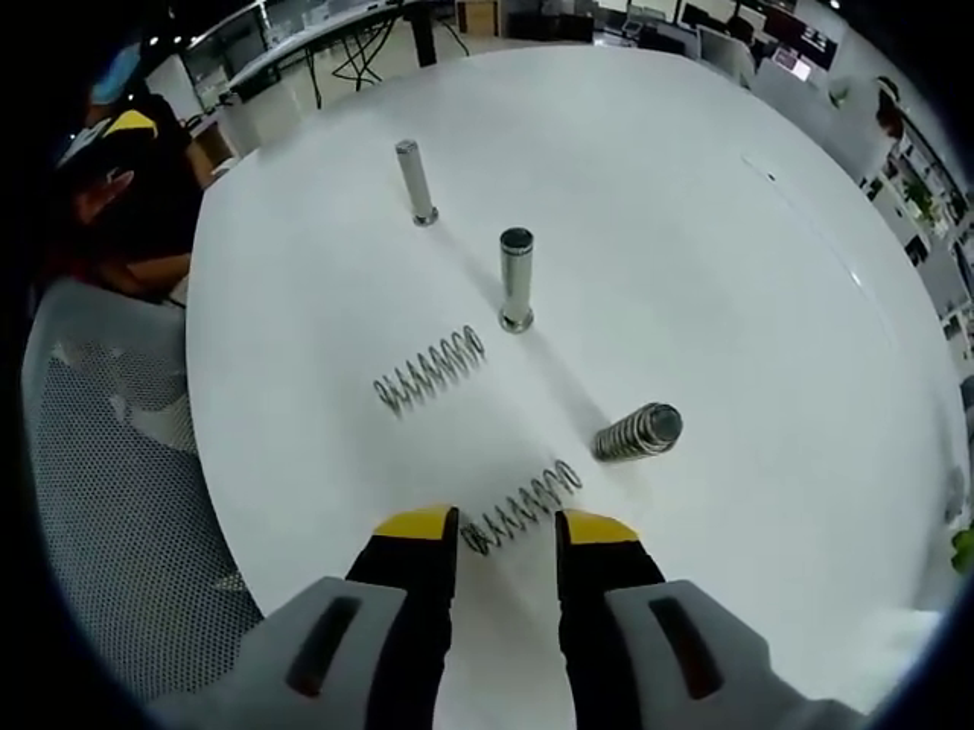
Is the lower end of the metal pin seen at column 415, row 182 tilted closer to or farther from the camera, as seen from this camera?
farther from the camera
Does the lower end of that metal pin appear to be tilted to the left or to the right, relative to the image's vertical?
to the right
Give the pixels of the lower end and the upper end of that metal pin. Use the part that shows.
column 427, row 225 and column 405, row 139
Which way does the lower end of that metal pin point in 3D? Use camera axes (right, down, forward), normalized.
(0.05, 0.35, 0.94)
